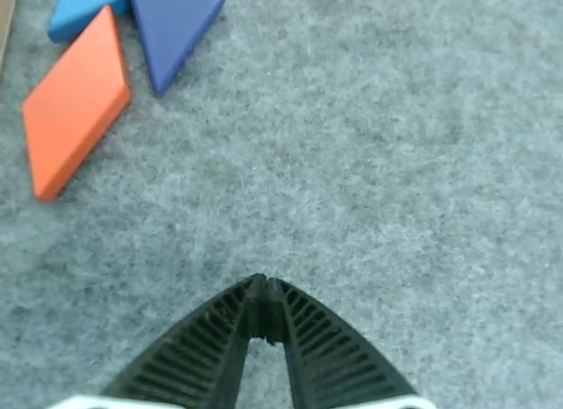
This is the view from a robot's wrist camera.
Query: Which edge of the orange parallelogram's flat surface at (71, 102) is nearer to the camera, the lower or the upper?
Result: lower
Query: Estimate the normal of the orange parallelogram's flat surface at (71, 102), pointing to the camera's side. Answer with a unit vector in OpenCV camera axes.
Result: (0.06, -0.22, -0.97)
